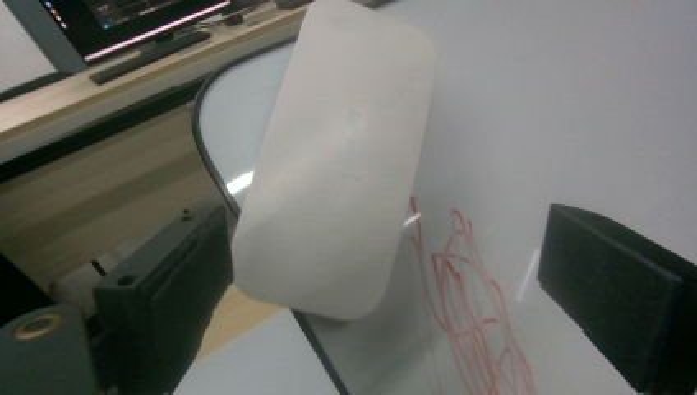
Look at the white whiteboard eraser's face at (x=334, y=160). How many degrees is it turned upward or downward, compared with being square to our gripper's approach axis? 25° upward
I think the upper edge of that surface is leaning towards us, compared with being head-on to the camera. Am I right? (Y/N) N
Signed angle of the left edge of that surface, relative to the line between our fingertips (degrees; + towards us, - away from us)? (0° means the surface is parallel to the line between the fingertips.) 7
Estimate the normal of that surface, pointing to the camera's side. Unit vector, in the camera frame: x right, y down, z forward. [0.11, -0.13, -0.99]
